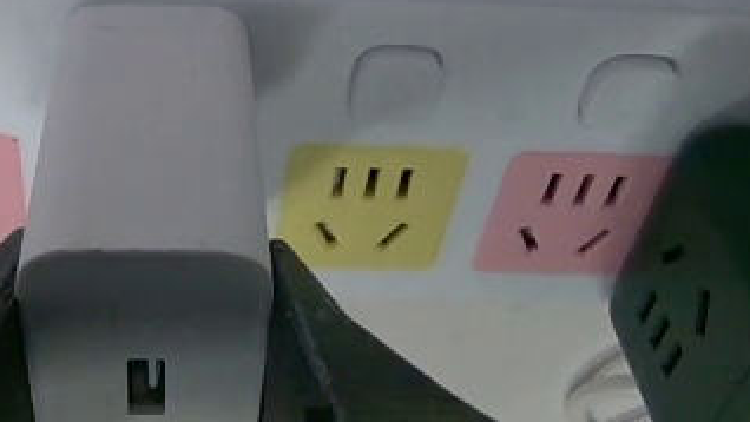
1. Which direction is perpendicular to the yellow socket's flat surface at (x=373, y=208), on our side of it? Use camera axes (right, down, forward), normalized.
(0.15, 0.71, -0.68)
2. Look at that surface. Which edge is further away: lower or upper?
Lower.
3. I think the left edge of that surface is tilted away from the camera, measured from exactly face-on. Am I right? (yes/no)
No.
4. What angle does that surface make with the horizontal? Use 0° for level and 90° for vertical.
0 deg.
